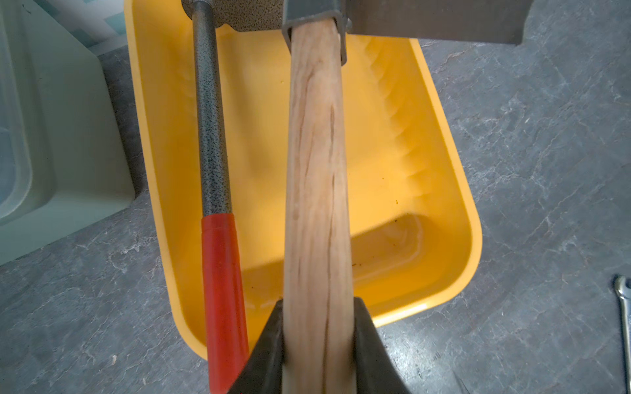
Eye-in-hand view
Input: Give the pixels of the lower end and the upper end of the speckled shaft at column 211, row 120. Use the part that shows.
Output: column 218, row 214 and column 201, row 0
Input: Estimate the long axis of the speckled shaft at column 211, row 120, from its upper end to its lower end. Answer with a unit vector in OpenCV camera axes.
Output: (0.18, 0.96, -0.21)
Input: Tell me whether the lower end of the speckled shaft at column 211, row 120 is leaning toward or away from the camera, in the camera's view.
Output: Toward the camera.
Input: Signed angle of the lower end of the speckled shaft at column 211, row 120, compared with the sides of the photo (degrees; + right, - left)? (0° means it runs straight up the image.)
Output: 5
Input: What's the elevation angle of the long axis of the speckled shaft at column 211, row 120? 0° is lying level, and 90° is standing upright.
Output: 5°.
